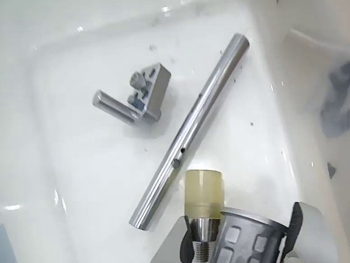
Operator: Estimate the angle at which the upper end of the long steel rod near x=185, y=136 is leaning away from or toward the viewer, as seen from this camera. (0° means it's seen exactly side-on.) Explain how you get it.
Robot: Ends: upper x=242, y=34; lower x=136, y=228
Axis, lower to upper (right, down, forward): (0.49, -0.85, 0.17)
Result: Away from the viewer by 12 degrees
